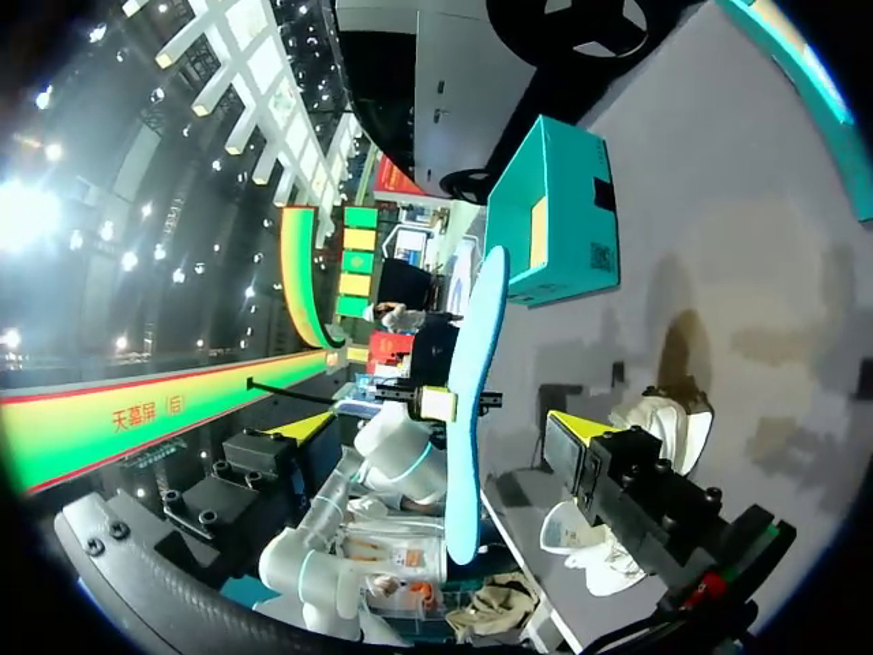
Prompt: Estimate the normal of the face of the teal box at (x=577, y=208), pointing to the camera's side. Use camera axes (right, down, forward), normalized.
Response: [0.13, -0.03, -0.99]

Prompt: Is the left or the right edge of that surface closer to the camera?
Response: Left.

